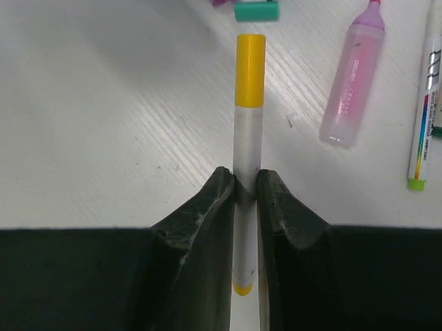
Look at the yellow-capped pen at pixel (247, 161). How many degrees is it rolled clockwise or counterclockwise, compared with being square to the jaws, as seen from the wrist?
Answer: 2 degrees CW
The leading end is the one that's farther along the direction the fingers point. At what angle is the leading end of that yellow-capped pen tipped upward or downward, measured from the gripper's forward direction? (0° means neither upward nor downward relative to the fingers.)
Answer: 49 degrees up
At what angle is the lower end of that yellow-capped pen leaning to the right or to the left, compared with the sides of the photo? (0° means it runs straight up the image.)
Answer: 2 degrees left
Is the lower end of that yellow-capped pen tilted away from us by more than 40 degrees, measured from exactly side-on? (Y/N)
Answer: N
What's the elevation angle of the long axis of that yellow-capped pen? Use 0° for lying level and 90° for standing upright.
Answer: 9 degrees
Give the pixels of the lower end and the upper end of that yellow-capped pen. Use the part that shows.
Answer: (243, 295) and (251, 34)
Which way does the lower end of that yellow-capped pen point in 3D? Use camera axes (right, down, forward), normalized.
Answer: [-0.01, 0.97, 0.25]
